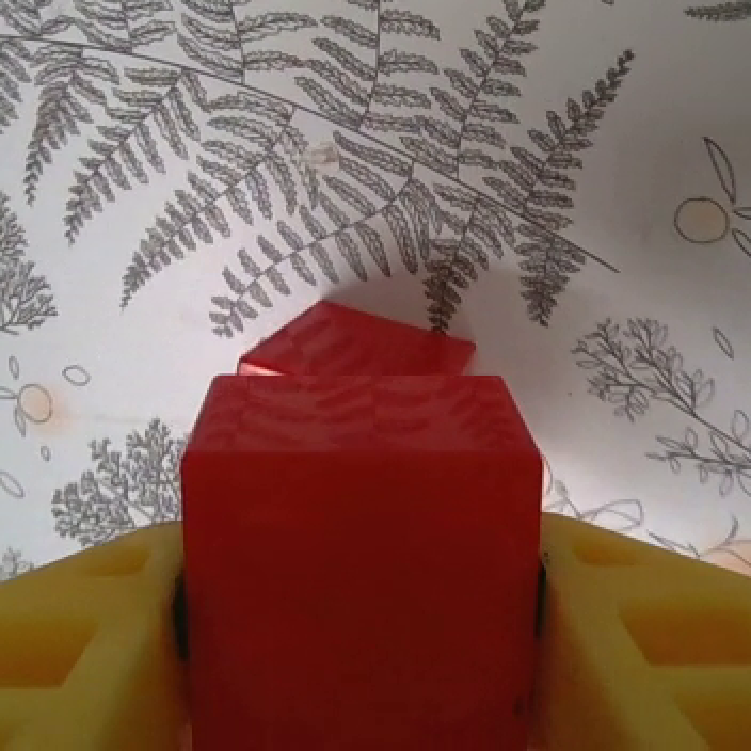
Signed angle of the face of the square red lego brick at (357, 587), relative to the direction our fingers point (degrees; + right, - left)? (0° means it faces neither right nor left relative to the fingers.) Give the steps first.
Normal (right, down, forward): (0.03, 0.28, -0.96)
Fingers: (-0.04, -0.56, 0.82)
Result: 0
